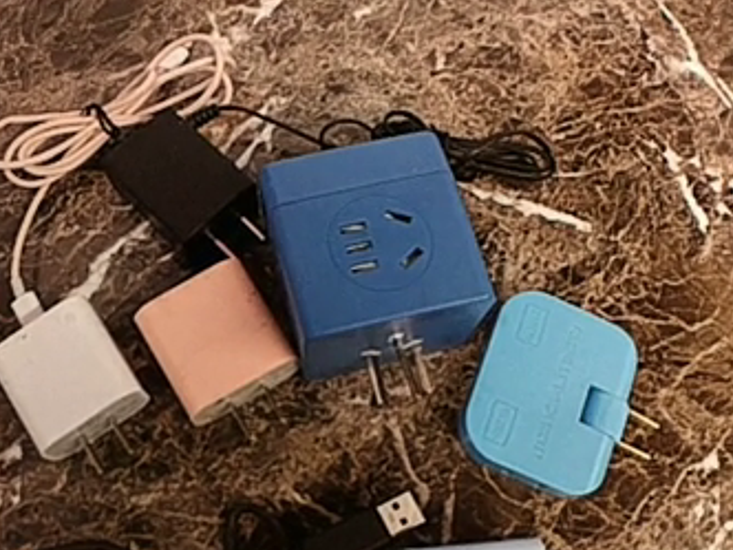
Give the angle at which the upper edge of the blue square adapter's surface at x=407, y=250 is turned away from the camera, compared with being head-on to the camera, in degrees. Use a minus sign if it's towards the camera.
22
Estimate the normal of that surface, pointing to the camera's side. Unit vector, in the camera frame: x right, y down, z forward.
x=0.05, y=-0.34, z=-0.94
